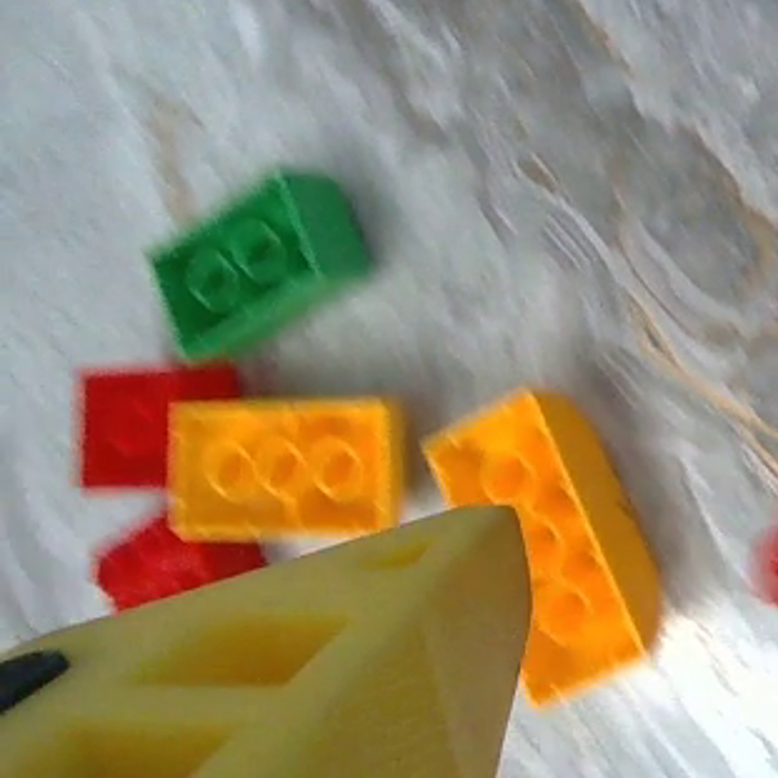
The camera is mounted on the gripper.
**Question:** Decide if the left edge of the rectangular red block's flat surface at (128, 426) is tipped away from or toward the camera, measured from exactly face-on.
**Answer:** Away.

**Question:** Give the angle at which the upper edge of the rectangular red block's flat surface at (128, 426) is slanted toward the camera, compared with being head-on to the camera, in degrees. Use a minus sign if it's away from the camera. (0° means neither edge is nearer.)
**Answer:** 6

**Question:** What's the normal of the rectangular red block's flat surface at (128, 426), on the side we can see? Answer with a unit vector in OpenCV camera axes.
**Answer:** (-0.58, 0.07, -0.81)

